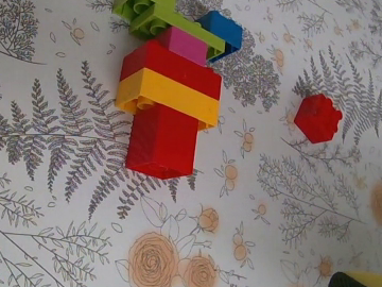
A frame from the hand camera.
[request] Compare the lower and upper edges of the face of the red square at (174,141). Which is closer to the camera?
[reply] Lower.
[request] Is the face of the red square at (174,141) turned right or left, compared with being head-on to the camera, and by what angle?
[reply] Right by 36 deg.
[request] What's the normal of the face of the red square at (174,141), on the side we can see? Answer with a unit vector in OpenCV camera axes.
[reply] [0.61, -0.16, -0.78]
